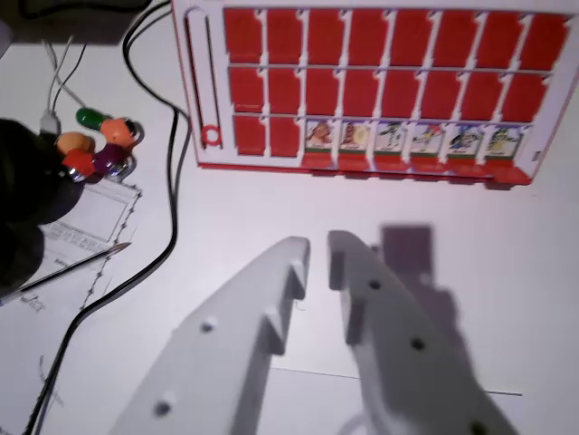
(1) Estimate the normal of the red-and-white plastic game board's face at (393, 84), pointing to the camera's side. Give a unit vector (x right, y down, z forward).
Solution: (-0.09, 0.59, -0.80)
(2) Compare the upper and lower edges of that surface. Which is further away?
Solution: the lower edge
